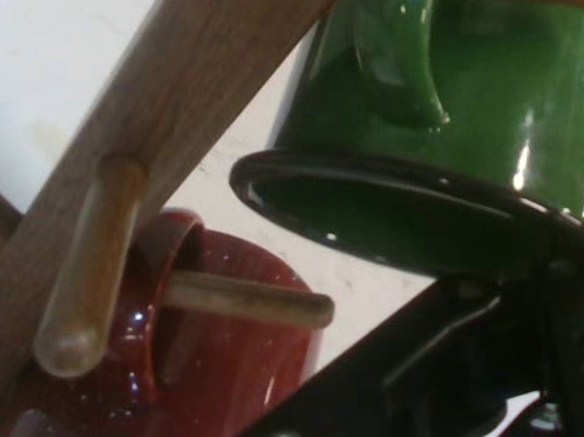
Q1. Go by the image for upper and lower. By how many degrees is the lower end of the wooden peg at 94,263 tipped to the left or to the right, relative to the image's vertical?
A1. 17° to the left

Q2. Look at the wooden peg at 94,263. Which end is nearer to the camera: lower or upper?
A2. the lower end

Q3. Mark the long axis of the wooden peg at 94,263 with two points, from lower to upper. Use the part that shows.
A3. 60,376 and 125,158

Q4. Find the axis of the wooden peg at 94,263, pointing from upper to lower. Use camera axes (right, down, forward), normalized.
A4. [0.05, 0.50, -0.87]

